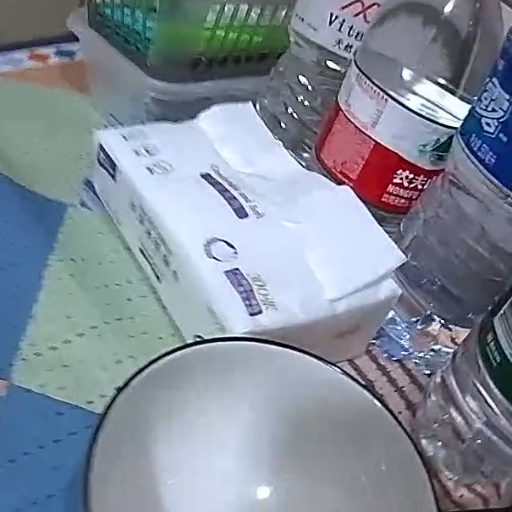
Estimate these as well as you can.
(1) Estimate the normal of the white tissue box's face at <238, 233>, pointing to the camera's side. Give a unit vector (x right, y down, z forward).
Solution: x=0.21, y=-0.67, z=-0.71
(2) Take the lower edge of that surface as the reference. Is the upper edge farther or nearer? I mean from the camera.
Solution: Farther.
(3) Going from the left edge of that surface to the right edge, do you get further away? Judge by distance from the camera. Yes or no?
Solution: Yes.
